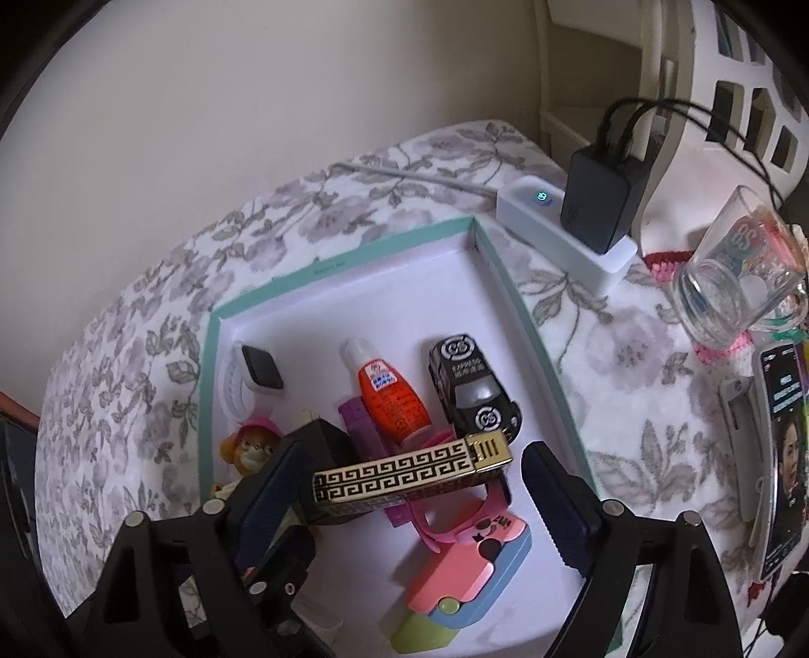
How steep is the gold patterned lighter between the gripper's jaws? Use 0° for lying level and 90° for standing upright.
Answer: 6 deg
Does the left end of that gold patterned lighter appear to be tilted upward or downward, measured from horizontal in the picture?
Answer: down
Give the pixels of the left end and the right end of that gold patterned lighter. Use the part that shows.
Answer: (314, 498) and (509, 447)
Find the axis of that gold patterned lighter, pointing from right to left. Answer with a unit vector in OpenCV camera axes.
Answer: x=-0.97, y=0.26, z=-0.03
